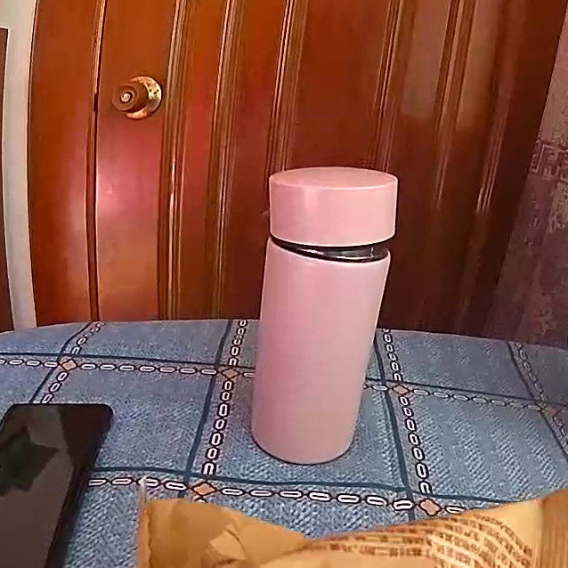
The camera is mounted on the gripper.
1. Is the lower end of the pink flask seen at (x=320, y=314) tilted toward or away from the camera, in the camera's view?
Away from the camera
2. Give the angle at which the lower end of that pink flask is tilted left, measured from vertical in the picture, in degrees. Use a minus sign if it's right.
9
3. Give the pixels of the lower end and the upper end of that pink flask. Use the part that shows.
(x=297, y=464) and (x=345, y=165)
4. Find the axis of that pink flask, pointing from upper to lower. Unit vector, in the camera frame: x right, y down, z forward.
[-0.11, 0.93, 0.36]
